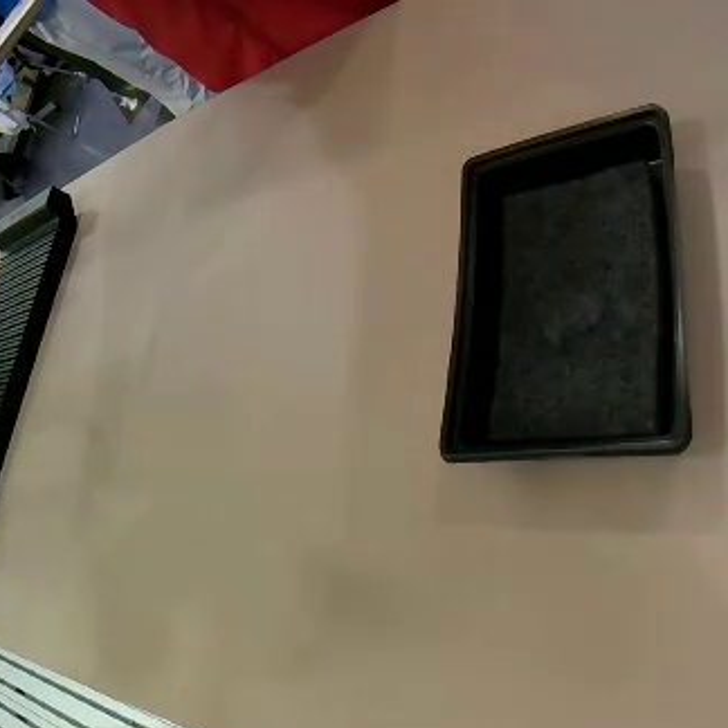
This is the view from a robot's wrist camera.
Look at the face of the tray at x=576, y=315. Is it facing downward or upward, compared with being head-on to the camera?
upward
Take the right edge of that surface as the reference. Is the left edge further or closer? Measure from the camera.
further
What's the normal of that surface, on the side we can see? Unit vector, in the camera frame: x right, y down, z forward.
[-0.62, -0.40, -0.67]
